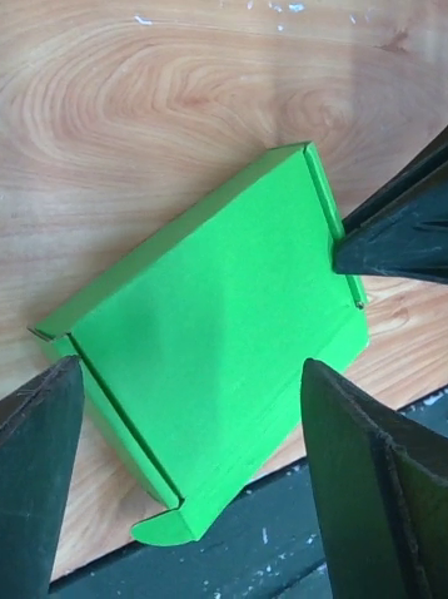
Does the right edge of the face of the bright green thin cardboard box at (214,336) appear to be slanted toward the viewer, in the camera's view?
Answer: no
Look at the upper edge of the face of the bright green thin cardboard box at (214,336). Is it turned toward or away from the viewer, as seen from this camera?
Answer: toward the viewer
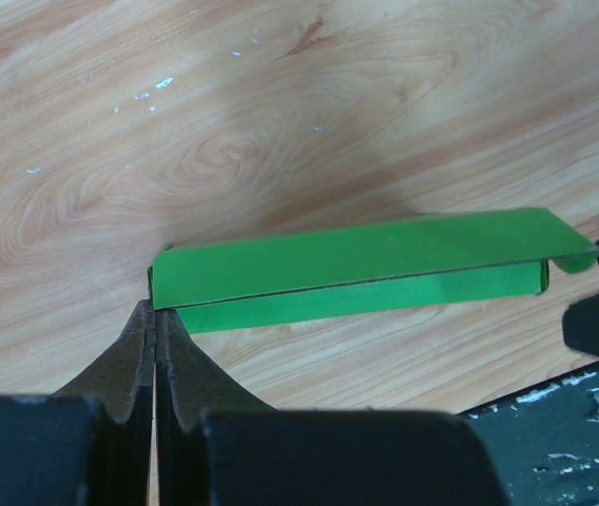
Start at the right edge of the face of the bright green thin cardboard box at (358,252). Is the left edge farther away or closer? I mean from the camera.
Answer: closer
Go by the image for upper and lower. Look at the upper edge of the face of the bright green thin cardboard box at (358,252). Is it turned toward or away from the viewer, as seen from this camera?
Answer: away from the viewer
